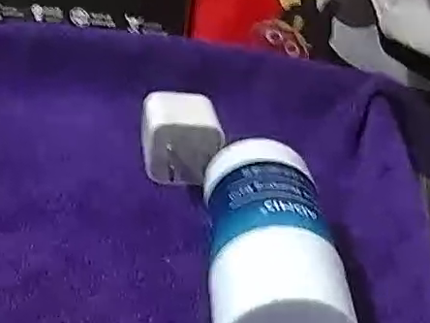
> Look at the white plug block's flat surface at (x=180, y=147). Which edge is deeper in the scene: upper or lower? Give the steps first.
Normal (right, down, forward): (0.13, 0.43, -0.89)
Result: lower
